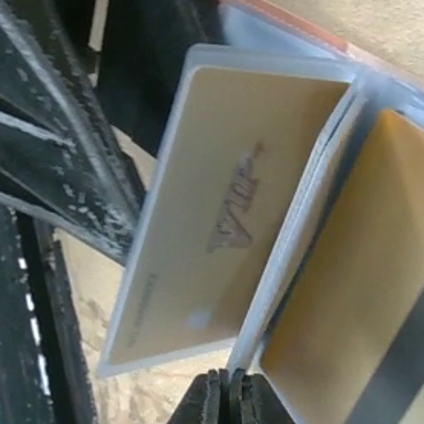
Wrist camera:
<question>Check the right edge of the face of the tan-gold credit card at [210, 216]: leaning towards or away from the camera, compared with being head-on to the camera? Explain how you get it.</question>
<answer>Normal (right, down, forward): (0.51, 0.48, -0.71)
Result: Away.</answer>
